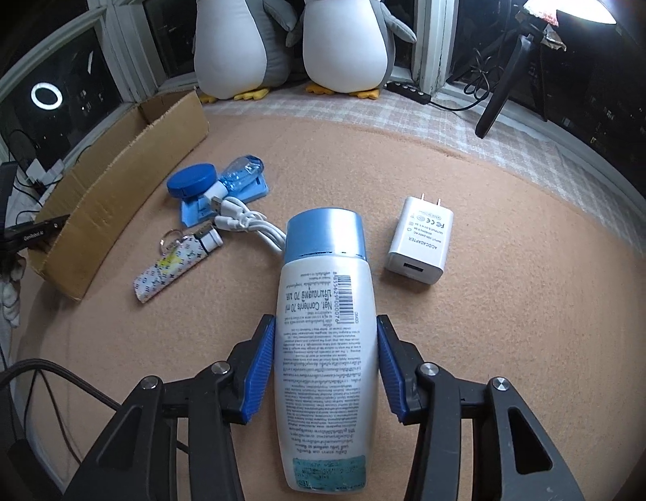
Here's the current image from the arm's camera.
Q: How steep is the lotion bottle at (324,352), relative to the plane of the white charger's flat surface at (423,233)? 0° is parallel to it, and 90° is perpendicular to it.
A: 6°
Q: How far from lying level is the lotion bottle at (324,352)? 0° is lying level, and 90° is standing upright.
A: 7°
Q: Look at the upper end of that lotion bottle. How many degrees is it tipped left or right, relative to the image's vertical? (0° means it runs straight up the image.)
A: 1° right
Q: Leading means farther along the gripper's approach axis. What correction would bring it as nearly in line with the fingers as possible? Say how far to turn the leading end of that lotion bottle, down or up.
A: Turn it 52° down
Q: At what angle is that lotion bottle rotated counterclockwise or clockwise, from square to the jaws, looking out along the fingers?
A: 1° clockwise
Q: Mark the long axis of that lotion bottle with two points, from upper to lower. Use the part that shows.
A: (326,207) and (321,494)
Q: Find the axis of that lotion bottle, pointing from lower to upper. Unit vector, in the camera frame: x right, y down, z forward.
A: (0.02, -0.91, 0.42)
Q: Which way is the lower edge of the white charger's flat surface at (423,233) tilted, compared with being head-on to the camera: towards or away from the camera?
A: Towards
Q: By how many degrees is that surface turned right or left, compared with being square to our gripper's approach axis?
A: 8° left
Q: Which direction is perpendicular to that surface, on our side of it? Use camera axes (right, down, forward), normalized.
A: (-0.10, -0.52, -0.85)
